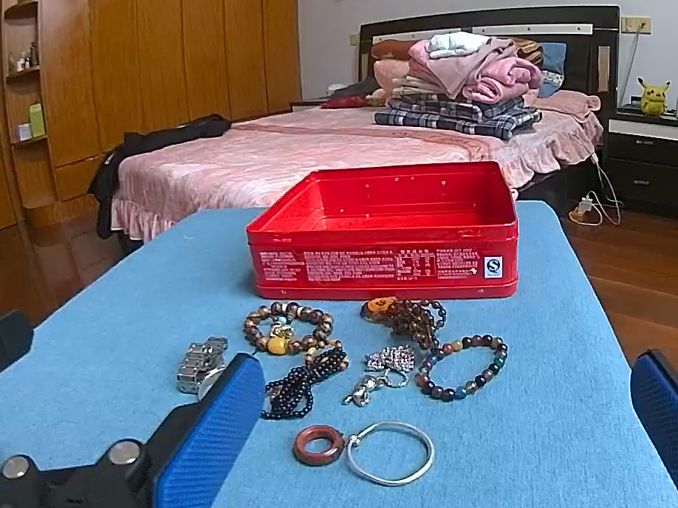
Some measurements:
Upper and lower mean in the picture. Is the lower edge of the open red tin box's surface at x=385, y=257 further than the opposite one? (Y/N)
Y

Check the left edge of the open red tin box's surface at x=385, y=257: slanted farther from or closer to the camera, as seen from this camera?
farther

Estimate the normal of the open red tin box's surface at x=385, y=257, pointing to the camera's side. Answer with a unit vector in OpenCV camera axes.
[-0.24, 0.40, -0.89]

